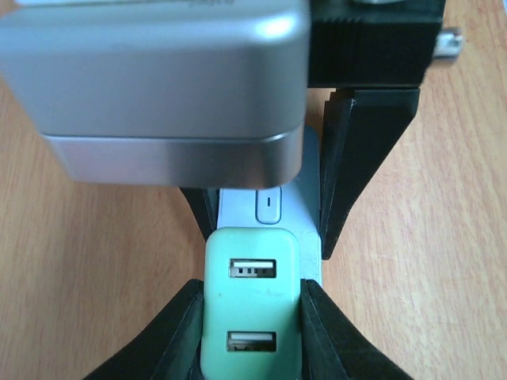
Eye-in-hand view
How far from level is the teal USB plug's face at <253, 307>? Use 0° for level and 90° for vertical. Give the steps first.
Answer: Normal (right, down, forward): (0.00, -0.25, -0.97)
Up: (-0.02, -0.27, -0.96)
Result: 2°
